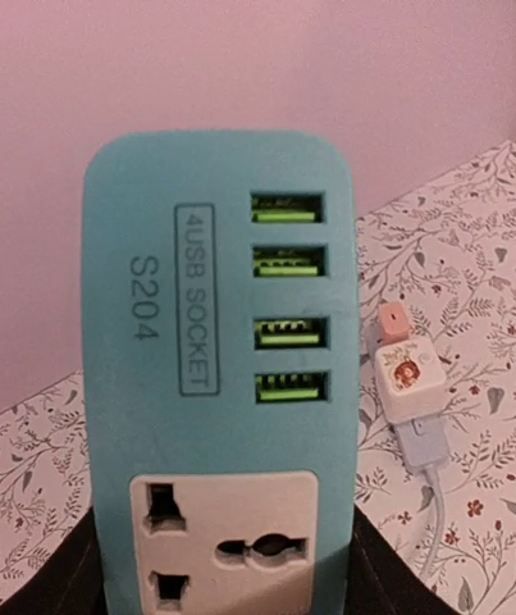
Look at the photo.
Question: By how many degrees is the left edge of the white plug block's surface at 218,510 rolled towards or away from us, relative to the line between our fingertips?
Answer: 2° towards us

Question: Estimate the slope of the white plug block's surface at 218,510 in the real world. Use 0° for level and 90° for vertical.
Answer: 47°

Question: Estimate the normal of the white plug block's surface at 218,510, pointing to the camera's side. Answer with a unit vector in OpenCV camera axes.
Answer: x=0.11, y=-0.01, z=-0.99

